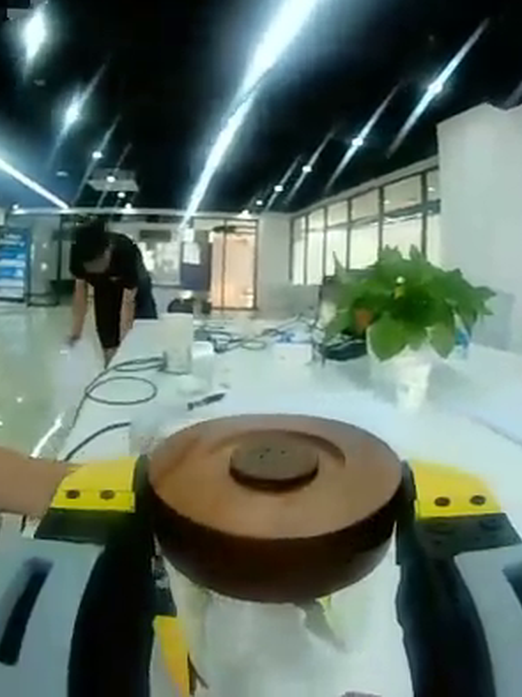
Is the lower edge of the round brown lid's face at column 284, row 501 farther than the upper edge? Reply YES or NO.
NO
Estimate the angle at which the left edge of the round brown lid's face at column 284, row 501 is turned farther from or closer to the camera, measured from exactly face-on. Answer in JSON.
{"direction": "closer", "degrees": 4}
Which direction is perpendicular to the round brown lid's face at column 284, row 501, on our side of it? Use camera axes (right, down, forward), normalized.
x=0.03, y=-0.93, z=-0.35
